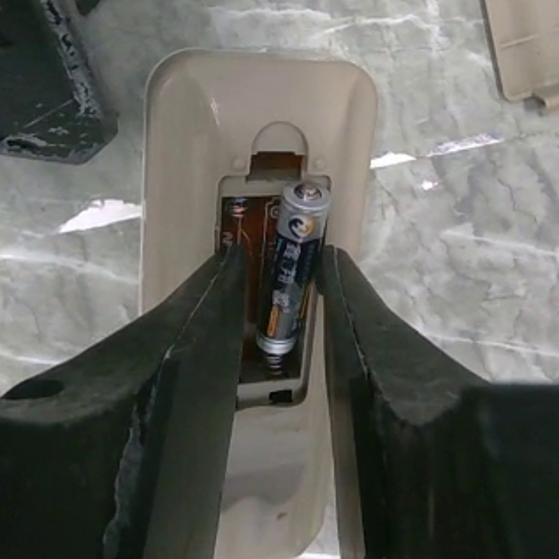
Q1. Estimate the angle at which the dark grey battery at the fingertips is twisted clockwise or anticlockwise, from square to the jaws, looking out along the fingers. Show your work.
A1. Ends: upper (310, 181); lower (272, 367)
Axis, lower to upper (right, down, forward): x=0.16, y=-0.82, z=-0.54
Fingers: x=0.03, y=-0.85, z=0.52
Result: clockwise by 12°

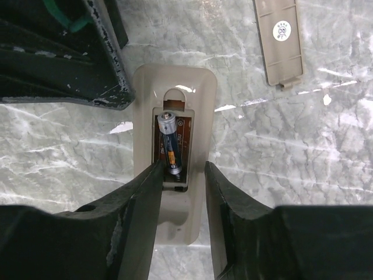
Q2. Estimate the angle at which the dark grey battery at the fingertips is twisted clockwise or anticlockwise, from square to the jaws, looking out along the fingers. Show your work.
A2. Ends: upper (165, 112); lower (176, 179)
Axis, lower to upper (right, down, forward): x=-0.10, y=-0.87, z=-0.48
Fingers: x=0.02, y=-0.77, z=0.64
Result: anticlockwise by 6°

